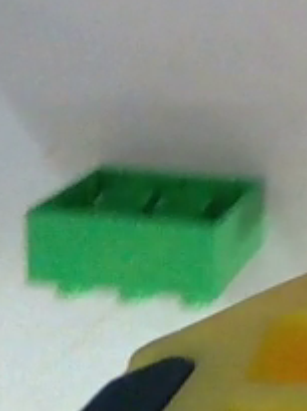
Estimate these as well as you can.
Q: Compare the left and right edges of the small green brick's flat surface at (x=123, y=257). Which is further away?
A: left
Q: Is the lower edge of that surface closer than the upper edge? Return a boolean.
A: false
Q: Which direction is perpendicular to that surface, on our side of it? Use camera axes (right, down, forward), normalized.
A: [-0.46, 0.37, -0.81]
